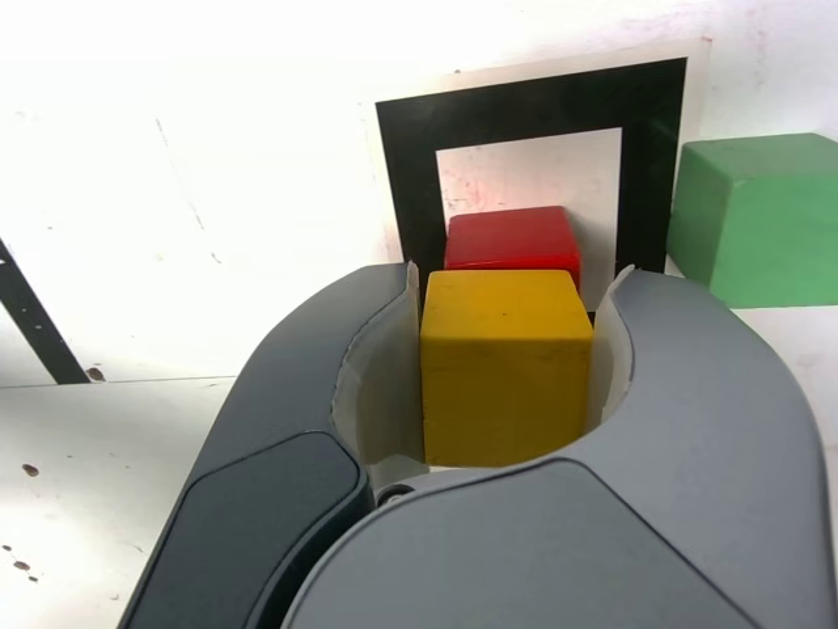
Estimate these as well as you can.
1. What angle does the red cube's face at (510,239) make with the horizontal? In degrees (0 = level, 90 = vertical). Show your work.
Normal (right, down, forward): (-0.14, -0.84, -0.52)
Up: (-0.10, 0.53, -0.84)
Result: 89 deg
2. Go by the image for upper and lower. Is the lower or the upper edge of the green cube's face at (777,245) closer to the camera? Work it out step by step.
Normal (right, down, forward): (-0.12, 0.51, -0.85)
Result: upper
